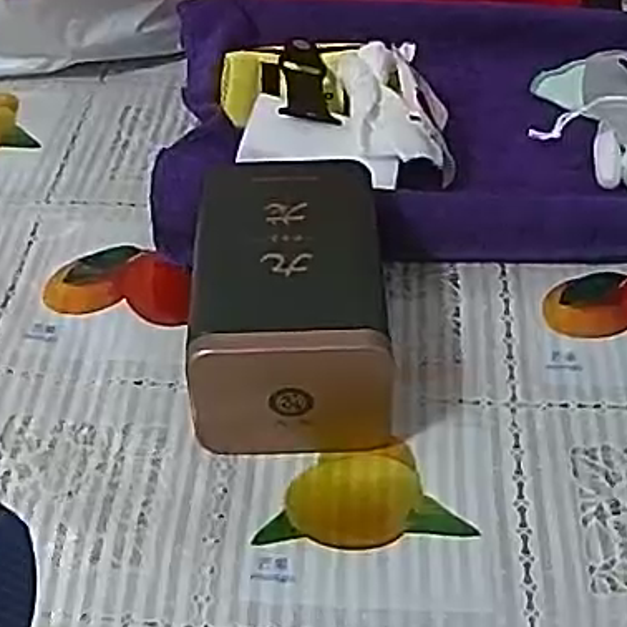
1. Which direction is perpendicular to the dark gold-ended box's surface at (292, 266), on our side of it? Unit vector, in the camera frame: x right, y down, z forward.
x=-0.02, y=-0.70, z=-0.71
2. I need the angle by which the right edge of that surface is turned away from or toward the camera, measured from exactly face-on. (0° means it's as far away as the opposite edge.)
toward by 3°
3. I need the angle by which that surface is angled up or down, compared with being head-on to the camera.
up by 47°
